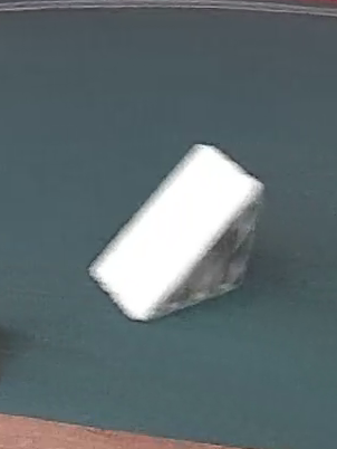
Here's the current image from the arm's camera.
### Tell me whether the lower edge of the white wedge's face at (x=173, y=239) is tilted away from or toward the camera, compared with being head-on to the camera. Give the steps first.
Normal (right, down, forward): [-0.48, -0.36, -0.80]
Result: toward

